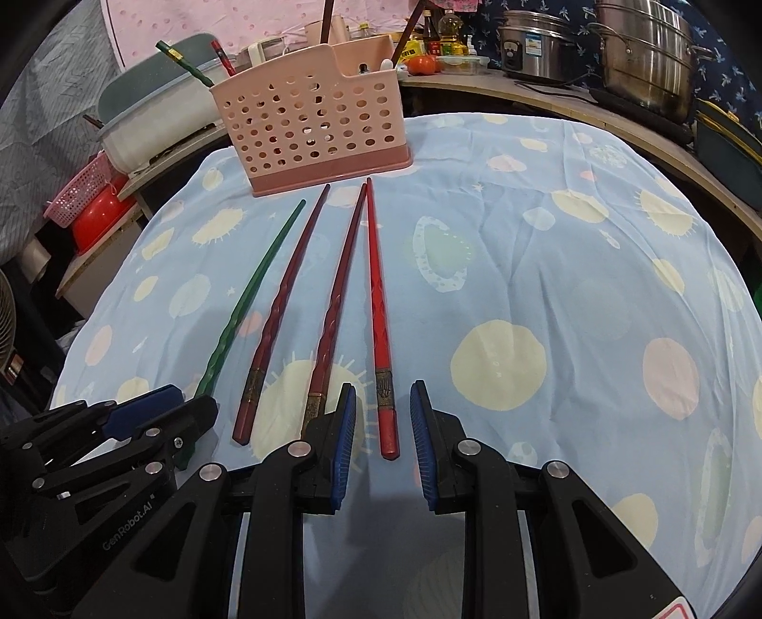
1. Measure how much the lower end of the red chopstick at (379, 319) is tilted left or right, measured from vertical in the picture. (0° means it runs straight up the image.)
4 degrees right.
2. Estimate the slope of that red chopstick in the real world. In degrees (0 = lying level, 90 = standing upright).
1 degree.
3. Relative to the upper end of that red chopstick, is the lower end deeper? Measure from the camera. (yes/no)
No.
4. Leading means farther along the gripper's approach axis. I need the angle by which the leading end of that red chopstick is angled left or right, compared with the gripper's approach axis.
5 degrees left.
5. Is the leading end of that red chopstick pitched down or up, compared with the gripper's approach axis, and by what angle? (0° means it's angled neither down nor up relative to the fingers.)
37 degrees up.
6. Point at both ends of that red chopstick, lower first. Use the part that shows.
(390, 460) and (369, 177)
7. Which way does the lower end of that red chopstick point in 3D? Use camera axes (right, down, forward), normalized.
x=0.06, y=0.76, z=-0.65
